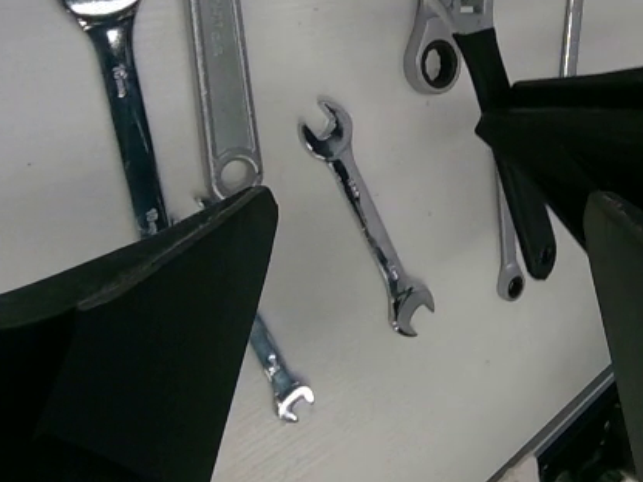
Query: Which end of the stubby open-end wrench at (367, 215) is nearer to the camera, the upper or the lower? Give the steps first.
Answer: Ends: upper (313, 102); lower (424, 331)
Axis, lower to upper (right, down, forward): (-0.42, -0.77, -0.48)
Result: The upper end.
